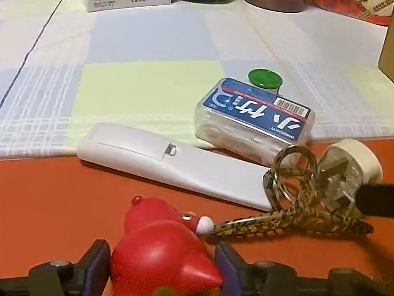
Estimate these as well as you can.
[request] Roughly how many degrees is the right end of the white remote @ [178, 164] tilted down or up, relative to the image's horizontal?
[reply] down by 16°
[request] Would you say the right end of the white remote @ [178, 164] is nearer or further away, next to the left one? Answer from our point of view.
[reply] nearer
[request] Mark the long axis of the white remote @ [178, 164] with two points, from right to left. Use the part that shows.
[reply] [276, 193] and [81, 135]
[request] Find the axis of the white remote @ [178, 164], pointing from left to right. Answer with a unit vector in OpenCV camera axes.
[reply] (0.96, 0.27, -0.10)
